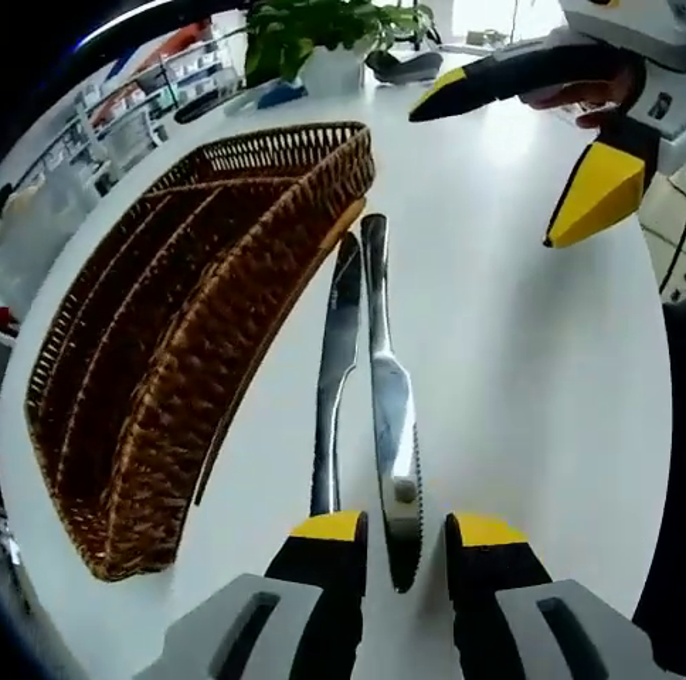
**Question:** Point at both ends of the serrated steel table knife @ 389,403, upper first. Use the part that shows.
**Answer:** 371,214 and 414,590

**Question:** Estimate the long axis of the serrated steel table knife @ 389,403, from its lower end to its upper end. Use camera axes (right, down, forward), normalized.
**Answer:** (-0.03, -0.87, 0.50)

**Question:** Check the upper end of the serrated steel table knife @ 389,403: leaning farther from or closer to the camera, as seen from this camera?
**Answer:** farther from the camera

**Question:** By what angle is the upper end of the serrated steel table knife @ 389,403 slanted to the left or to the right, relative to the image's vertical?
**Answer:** 7 degrees to the left

